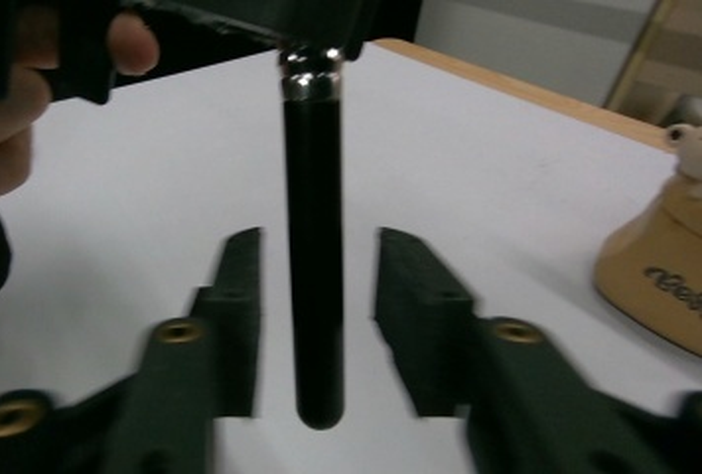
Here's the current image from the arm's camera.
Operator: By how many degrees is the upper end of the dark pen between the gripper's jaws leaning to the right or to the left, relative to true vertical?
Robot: To the left by 4 deg.
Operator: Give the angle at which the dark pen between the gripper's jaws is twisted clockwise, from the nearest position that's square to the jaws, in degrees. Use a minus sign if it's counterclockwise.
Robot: -3
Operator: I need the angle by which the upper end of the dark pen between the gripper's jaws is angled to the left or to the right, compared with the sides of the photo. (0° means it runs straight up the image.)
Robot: To the left by 2 deg.
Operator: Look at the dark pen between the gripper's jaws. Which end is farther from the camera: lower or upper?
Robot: The lower end.
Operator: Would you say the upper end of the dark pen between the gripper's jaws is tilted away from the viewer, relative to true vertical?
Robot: Yes.
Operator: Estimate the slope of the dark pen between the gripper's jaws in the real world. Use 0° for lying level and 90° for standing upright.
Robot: 68 deg.
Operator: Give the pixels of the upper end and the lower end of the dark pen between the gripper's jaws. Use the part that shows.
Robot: (310, 46) and (321, 427)
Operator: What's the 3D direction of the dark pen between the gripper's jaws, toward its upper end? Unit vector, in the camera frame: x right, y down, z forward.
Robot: x=0.00, y=-0.94, z=-0.33
